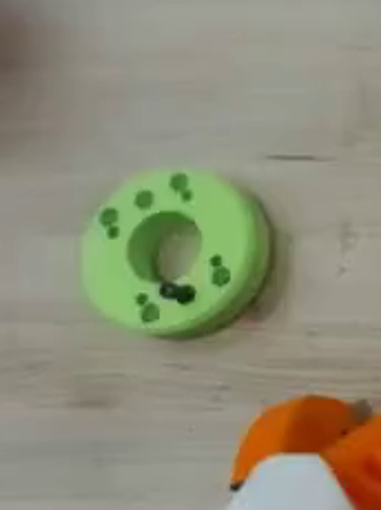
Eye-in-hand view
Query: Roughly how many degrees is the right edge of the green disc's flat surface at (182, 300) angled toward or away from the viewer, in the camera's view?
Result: toward the viewer by 33 deg
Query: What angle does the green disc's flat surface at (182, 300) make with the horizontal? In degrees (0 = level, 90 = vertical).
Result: 1 deg
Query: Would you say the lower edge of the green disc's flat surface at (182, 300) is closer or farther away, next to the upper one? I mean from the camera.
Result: closer
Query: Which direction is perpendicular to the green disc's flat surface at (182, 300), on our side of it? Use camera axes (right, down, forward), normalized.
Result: x=-0.53, y=-0.26, z=-0.81
